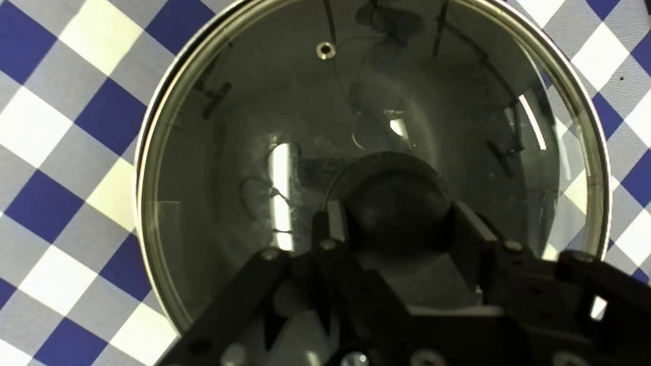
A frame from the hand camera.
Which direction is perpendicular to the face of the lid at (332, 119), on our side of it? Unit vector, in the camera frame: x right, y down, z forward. (0.04, 0.12, -0.99)
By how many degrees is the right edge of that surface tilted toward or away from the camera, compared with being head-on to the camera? Away by 4°
